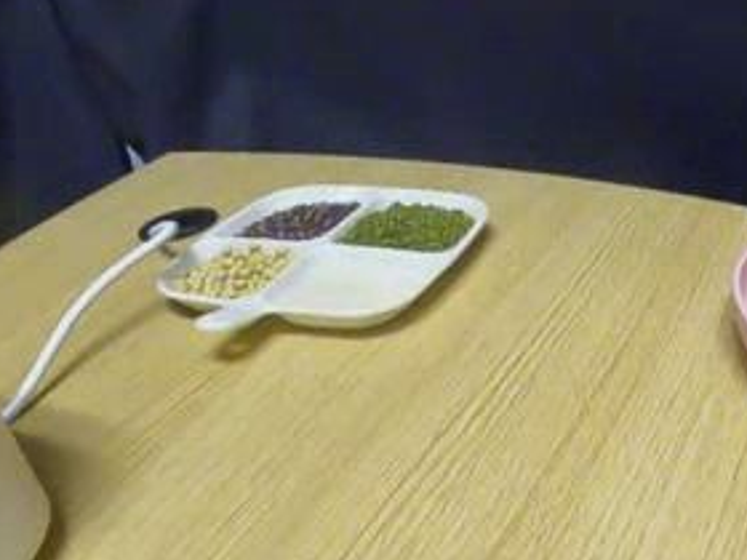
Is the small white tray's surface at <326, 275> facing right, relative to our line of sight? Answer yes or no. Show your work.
Normal (right, down, forward): [-0.16, -0.85, -0.50]
Result: No
